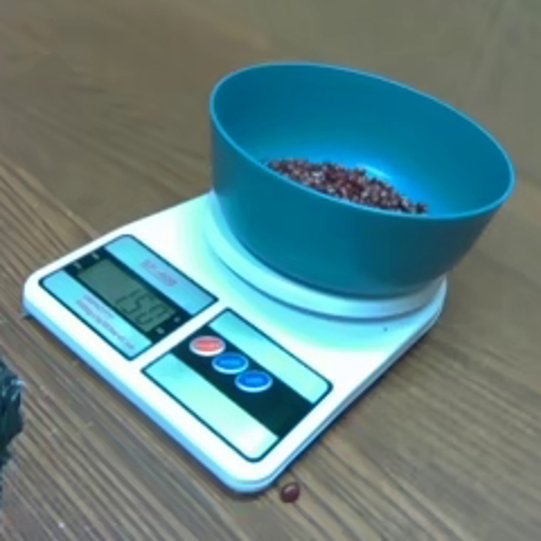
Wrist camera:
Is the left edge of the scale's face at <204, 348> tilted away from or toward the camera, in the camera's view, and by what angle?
6° toward the camera
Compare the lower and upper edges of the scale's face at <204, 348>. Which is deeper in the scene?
The upper edge
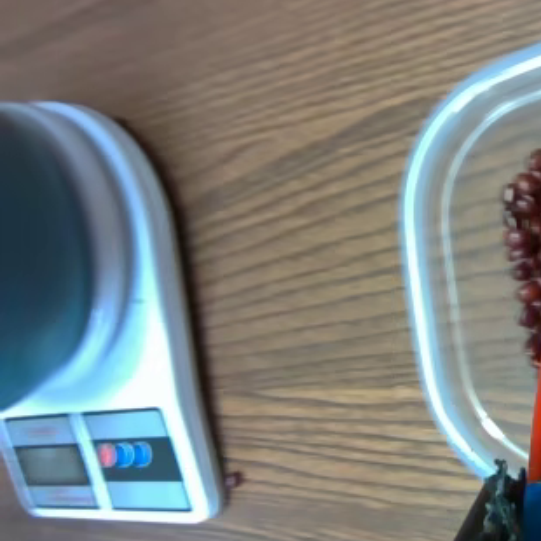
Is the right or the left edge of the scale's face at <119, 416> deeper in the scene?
The left edge
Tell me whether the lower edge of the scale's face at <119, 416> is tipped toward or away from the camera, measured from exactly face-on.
Away from the camera
